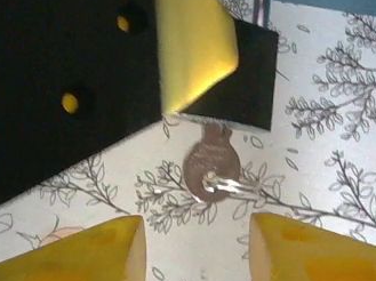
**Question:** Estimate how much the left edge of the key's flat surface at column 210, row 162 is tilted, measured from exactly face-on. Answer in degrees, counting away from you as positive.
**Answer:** -3

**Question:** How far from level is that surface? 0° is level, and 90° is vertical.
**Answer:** 2°

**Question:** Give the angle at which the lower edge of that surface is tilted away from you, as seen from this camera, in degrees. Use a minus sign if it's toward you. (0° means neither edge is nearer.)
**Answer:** 3

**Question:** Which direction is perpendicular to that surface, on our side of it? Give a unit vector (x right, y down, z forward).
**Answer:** x=0.00, y=0.01, z=-1.00

